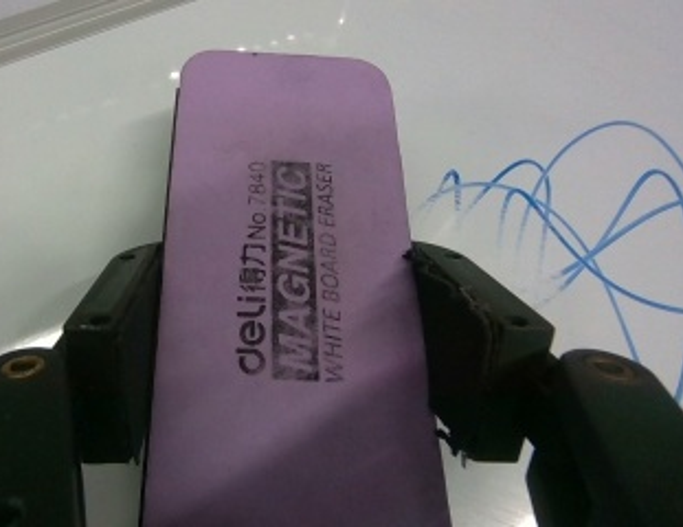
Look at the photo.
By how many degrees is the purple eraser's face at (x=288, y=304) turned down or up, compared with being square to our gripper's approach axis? 40 deg up.
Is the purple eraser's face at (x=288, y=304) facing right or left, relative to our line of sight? Right.
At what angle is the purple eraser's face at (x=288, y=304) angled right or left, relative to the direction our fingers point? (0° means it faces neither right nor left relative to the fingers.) 3 deg right.
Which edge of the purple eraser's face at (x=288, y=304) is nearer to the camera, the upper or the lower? The lower edge.
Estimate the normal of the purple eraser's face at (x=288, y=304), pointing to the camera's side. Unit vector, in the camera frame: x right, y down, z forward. [0.24, -0.38, -0.89]
